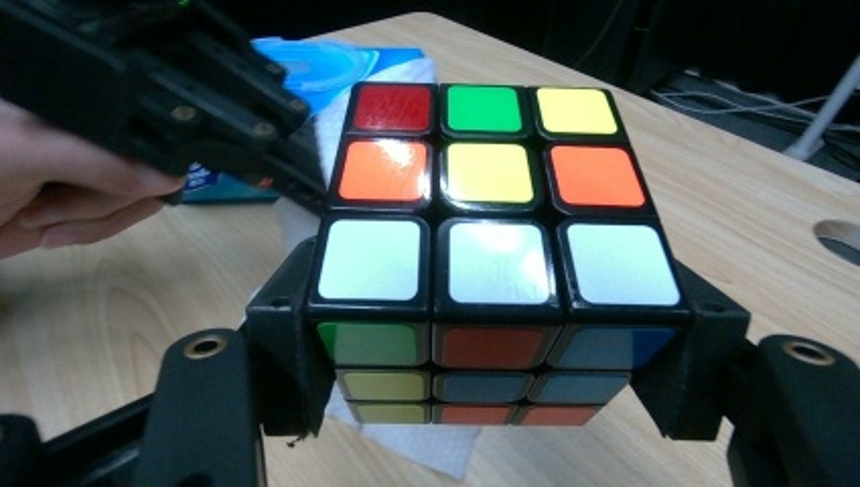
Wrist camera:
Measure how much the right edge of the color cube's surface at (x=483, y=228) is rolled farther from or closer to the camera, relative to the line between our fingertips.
1° farther.

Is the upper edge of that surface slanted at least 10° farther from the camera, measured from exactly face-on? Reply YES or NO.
YES

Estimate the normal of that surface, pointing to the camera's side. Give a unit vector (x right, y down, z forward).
x=0.02, y=-0.54, z=-0.84

